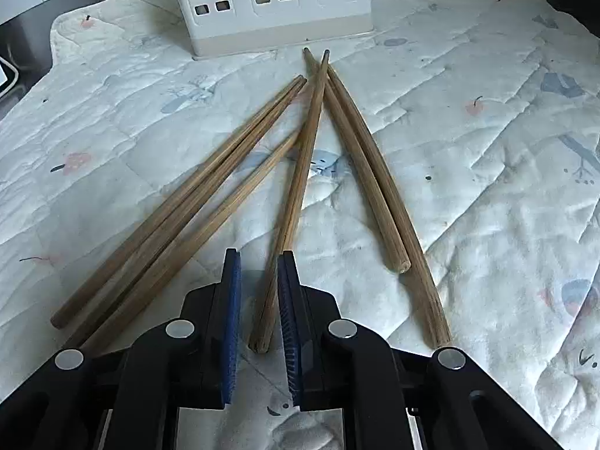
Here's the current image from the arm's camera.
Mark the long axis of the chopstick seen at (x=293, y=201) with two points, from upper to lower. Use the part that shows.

(x=327, y=50) and (x=253, y=351)

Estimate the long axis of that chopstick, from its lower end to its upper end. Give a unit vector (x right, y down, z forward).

[0.17, -0.79, 0.59]

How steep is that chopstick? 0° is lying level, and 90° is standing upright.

2°

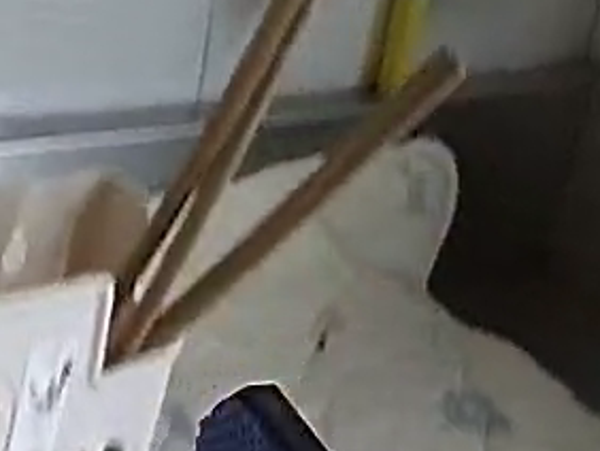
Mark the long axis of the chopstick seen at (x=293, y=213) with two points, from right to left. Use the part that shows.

(x=452, y=57) and (x=125, y=361)

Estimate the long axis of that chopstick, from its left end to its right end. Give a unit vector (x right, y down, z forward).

[0.74, -0.65, -0.17]

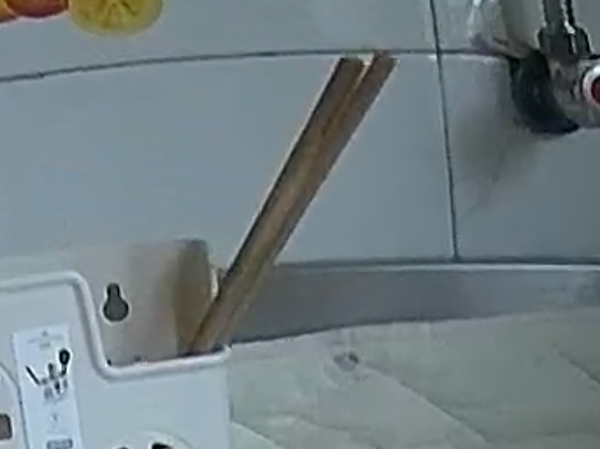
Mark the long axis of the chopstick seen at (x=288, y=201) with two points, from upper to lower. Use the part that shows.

(x=377, y=44) and (x=197, y=359)

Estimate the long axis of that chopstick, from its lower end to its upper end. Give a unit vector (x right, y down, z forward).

[0.48, -0.82, -0.30]

